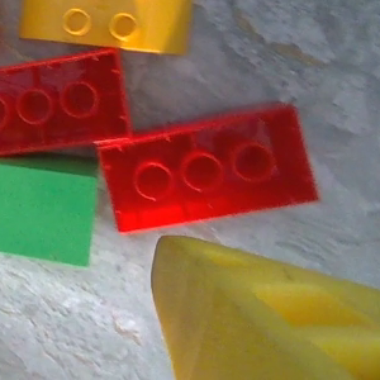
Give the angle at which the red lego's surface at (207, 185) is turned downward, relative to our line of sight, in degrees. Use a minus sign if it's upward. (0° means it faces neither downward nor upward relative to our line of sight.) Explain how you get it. Normal (right, down, forward): [0.12, 0.16, -0.98]
Result: 9
